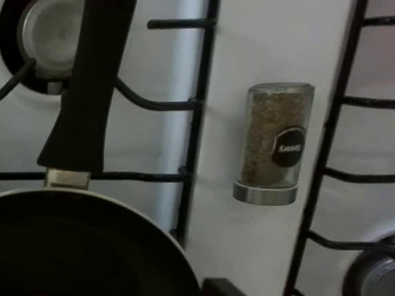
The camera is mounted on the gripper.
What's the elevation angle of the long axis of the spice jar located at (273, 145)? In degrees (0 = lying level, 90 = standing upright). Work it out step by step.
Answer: Ends: upper (283, 82); lower (263, 205)
Axis, lower to upper (right, down, forward): [0.07, -0.98, -0.17]
Up: [0.31, 0.21, -0.93]
Result: 2 degrees
